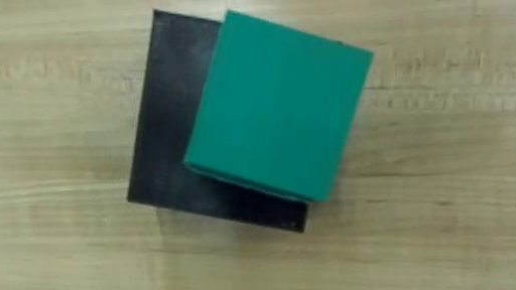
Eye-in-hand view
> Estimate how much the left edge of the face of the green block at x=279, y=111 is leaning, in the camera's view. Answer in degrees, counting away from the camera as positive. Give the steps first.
Normal (right, down, forward): (0.03, -0.10, -0.99)
Result: -3
